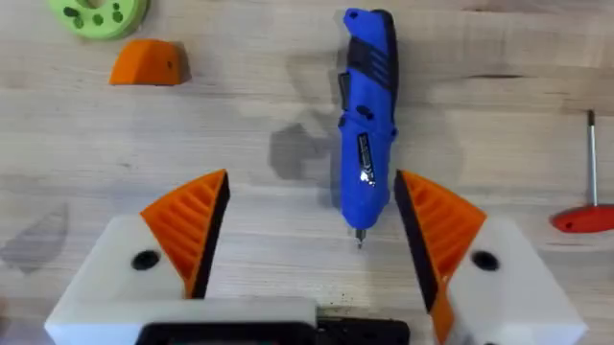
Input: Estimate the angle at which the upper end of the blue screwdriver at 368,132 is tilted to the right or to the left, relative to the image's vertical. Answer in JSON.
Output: {"direction": "right", "degrees": 4}
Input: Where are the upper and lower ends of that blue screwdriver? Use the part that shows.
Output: 376,8 and 360,247
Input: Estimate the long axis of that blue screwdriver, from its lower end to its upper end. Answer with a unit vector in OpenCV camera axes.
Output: (0.04, -0.98, -0.20)
